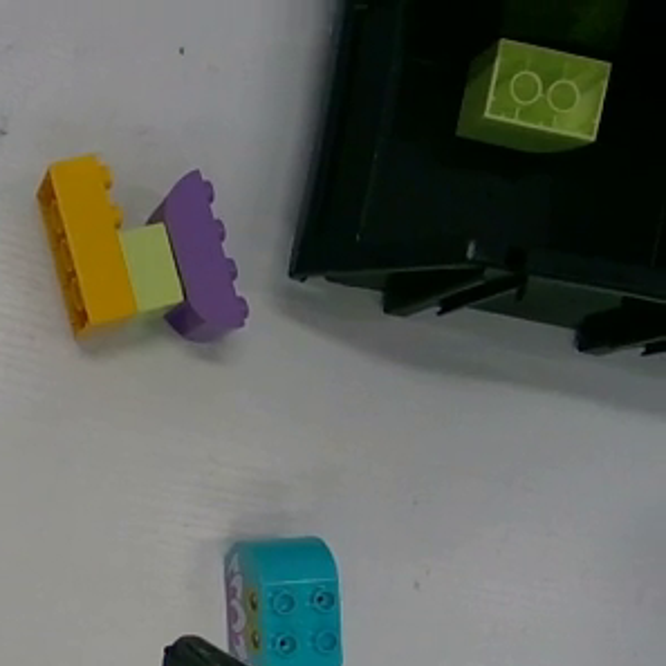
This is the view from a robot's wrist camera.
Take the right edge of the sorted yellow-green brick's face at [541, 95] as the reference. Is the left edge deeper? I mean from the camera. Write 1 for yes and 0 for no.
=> 0
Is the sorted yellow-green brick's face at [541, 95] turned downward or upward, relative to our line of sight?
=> Up
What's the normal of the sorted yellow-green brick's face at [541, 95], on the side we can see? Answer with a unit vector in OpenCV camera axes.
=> [0.40, -0.10, -0.91]
